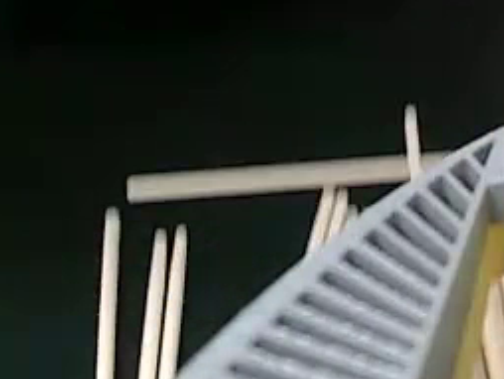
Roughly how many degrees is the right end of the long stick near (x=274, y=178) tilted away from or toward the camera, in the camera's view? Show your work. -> Ends: right (x=407, y=166); left (x=127, y=191)
Axis, left to right (right, down, forward): [0.99, -0.05, -0.12]
Result: toward the camera by 6 deg
